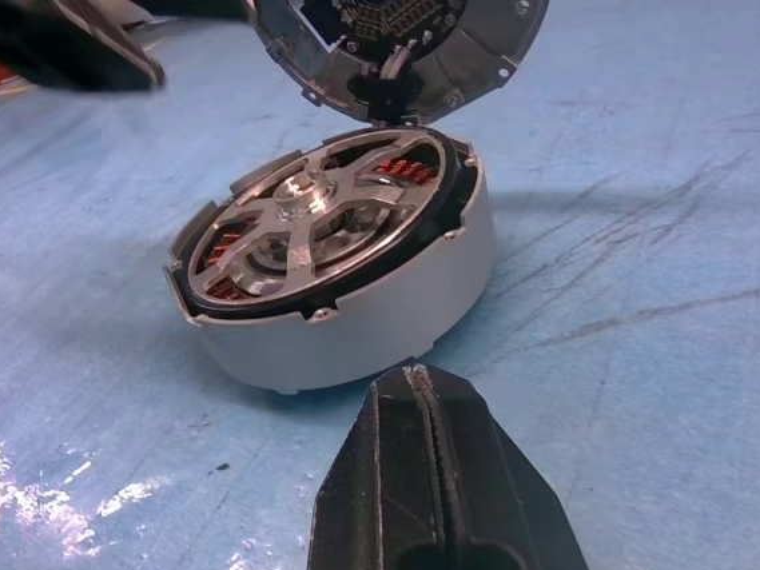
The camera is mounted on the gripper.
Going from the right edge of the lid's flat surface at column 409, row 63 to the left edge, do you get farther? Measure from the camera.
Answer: yes
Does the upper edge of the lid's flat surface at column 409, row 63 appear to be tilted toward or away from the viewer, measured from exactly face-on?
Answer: toward the viewer
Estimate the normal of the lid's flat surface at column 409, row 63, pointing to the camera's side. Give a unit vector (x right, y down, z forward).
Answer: x=-0.35, y=0.54, z=-0.77
